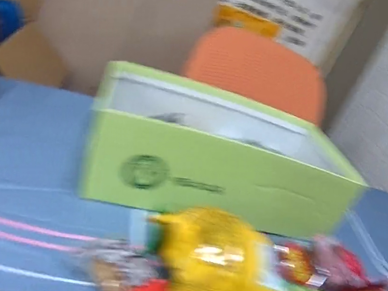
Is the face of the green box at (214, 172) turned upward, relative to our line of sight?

No.

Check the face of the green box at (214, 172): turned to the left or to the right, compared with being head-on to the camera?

To the right.

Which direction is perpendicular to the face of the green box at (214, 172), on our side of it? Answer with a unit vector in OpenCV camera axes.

x=0.13, y=0.46, z=-0.88

